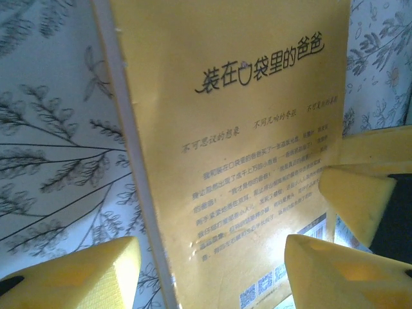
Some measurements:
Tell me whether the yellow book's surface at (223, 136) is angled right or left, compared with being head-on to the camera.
right
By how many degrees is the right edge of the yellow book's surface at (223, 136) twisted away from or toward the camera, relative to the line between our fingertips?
33° away
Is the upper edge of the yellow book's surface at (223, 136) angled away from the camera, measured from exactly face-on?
no
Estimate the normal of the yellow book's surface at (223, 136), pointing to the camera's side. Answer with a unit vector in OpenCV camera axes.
[0.54, 0.20, -0.82]
